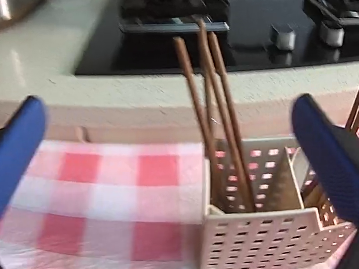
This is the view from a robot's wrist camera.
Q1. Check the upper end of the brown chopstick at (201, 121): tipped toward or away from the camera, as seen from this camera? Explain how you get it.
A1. Ends: upper (177, 37); lower (225, 205)
Axis, lower to upper (right, down, forward): [-0.25, -0.75, -0.61]
Result: toward the camera

